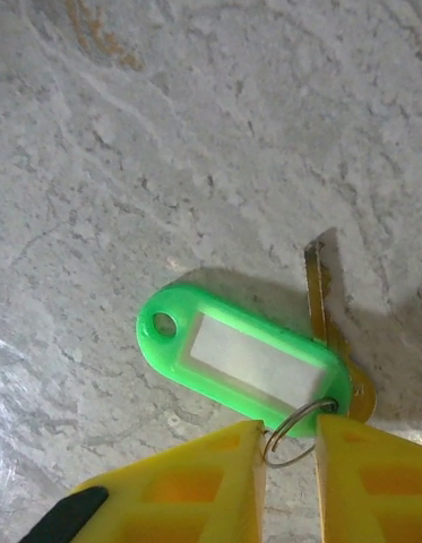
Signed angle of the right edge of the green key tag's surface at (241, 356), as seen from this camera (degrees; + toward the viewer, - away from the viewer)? 17
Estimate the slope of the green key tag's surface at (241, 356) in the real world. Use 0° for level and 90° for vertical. 4 degrees
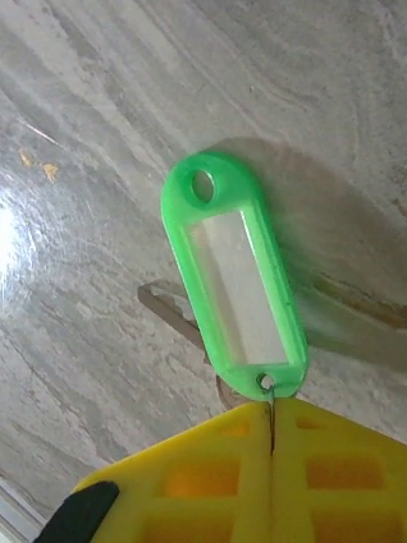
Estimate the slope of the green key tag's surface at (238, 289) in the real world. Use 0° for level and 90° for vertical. 10 degrees
